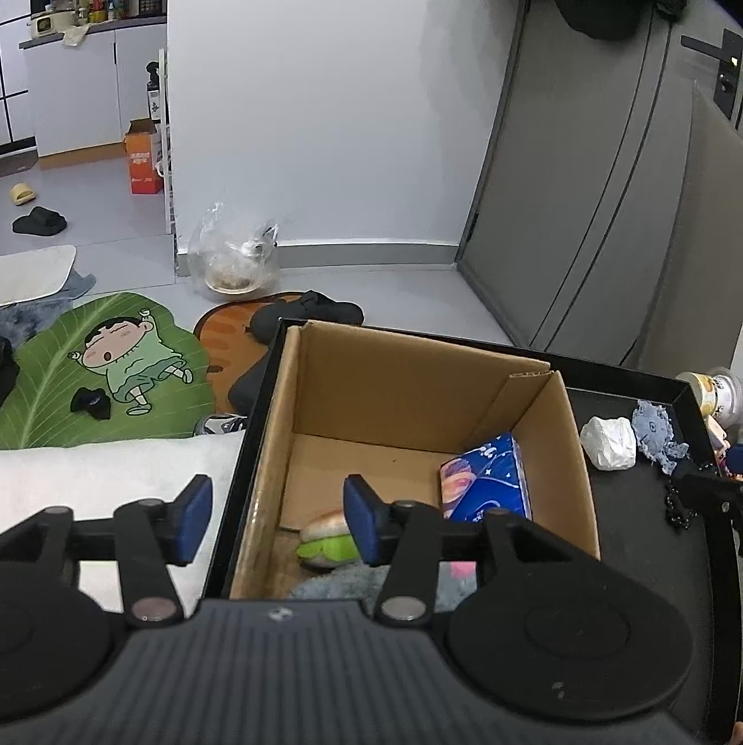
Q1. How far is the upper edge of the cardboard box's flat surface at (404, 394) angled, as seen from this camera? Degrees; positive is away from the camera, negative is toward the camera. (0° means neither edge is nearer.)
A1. -46

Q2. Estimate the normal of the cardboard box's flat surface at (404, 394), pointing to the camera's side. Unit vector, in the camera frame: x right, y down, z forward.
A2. [-0.01, 0.68, -0.73]

